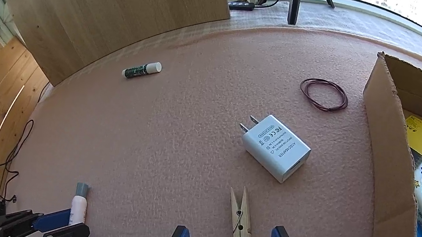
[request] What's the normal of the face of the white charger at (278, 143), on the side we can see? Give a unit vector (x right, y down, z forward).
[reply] (-0.24, -0.60, -0.76)
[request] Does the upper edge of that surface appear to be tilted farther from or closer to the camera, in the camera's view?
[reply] farther
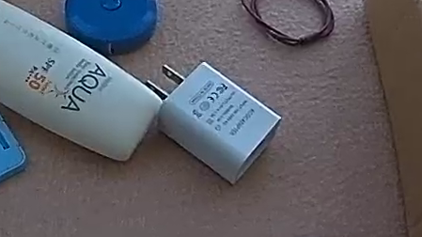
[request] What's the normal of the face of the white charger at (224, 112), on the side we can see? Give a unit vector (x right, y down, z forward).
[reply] (0.16, -0.54, -0.83)
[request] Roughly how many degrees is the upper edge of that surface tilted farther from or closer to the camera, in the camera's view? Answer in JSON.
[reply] {"direction": "farther", "degrees": 34}
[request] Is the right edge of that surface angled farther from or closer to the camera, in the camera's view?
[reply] farther
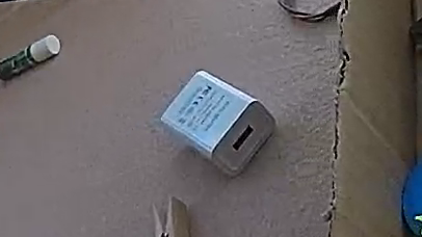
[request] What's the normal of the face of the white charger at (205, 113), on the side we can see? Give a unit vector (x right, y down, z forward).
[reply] (-0.55, -0.54, -0.64)
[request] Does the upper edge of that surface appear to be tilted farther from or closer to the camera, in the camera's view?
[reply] farther
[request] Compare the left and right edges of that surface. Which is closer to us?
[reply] the right edge
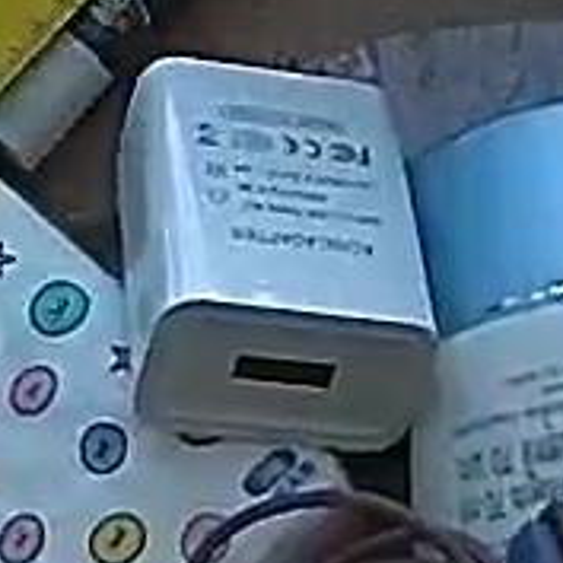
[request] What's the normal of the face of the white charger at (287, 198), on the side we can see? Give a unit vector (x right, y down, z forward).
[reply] (0.26, -0.70, -0.67)
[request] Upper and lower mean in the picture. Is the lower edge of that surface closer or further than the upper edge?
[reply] closer
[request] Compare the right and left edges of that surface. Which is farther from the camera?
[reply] the right edge
